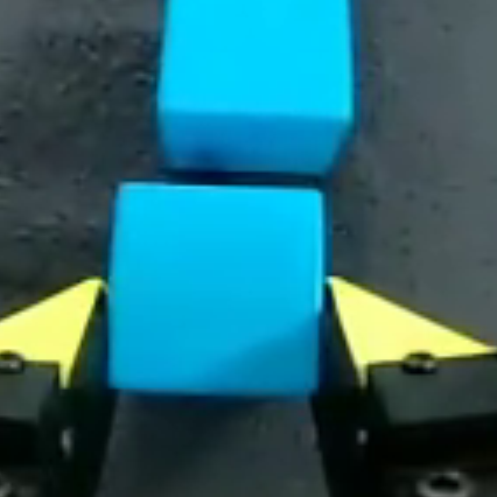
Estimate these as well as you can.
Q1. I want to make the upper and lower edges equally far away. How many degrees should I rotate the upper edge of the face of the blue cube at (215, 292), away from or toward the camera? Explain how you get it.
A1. Normal (right, down, forward): x=0.05, y=-0.16, z=-0.99
Result: Turn it toward the camera by 6°.

